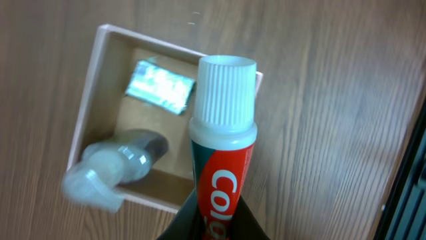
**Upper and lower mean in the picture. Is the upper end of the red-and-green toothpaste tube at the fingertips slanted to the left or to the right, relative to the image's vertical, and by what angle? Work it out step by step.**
Ends: upper <230, 55>; lower <212, 239>
Result: 6° right

